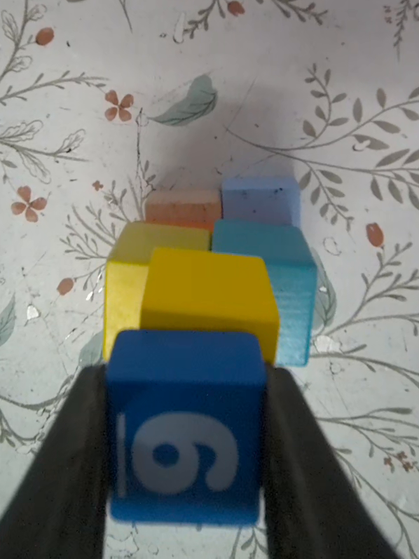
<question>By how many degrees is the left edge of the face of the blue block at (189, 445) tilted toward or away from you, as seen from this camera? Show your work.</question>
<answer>Normal (right, down, forward): x=0.04, y=0.36, z=-0.93
Result: 0 degrees</answer>
